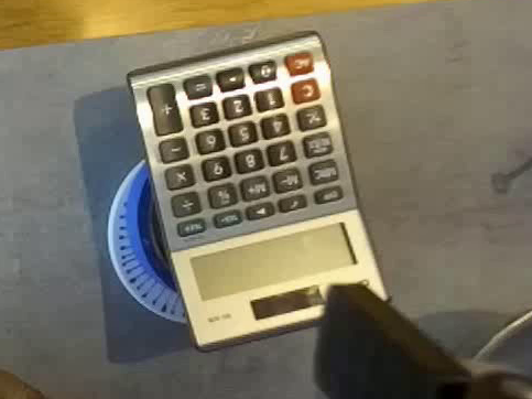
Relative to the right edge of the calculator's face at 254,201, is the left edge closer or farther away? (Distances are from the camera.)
Closer
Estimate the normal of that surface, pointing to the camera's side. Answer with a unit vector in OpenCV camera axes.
x=0.38, y=0.02, z=-0.92
